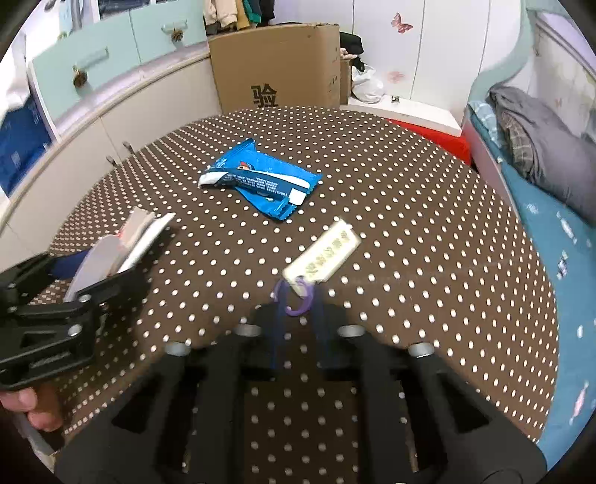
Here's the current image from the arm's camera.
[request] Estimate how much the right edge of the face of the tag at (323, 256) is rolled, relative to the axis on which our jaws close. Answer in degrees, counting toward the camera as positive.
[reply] 2
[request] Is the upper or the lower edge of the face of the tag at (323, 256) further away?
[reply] upper
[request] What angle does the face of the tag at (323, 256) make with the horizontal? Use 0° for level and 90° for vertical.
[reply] 1 degree
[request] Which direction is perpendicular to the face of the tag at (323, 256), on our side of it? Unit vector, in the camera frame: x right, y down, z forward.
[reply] (-0.04, -0.56, -0.82)
